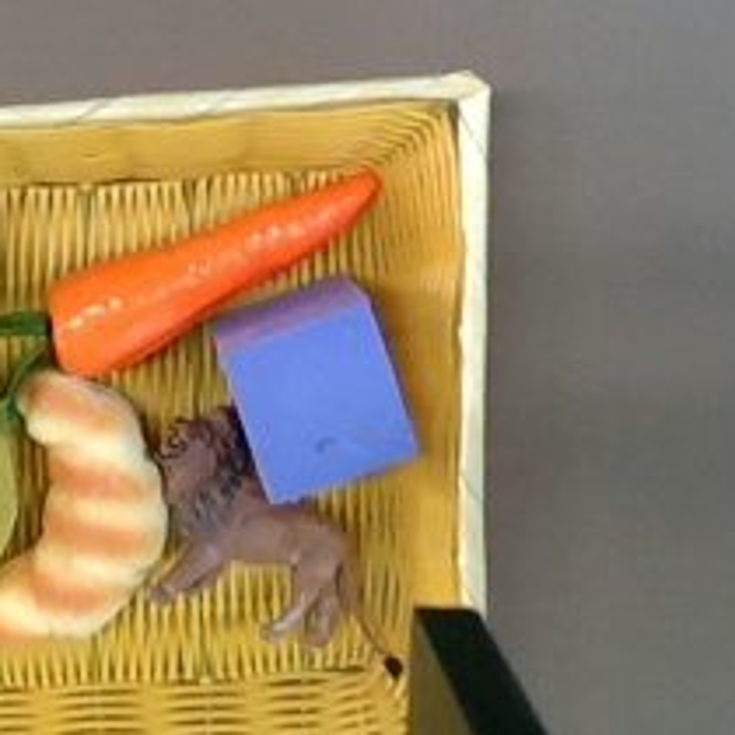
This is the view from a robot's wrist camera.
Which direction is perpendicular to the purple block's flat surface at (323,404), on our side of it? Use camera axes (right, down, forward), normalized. (0.14, 0.21, -0.97)
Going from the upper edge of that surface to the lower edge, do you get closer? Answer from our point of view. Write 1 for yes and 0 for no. 0
